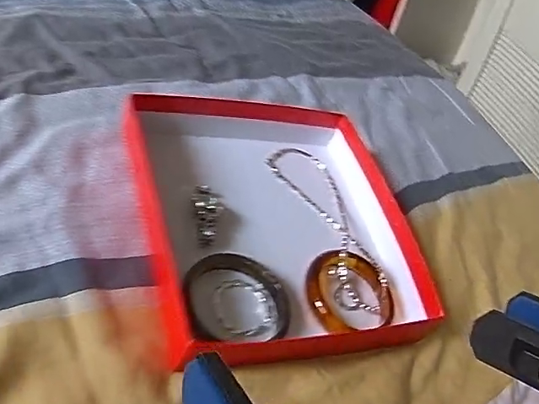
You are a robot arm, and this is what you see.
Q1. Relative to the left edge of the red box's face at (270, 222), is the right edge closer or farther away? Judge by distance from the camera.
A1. Farther away

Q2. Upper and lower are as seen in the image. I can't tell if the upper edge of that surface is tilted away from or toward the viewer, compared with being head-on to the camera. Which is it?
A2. Away from the viewer

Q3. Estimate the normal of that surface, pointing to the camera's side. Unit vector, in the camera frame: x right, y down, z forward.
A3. [0.40, -0.66, -0.64]

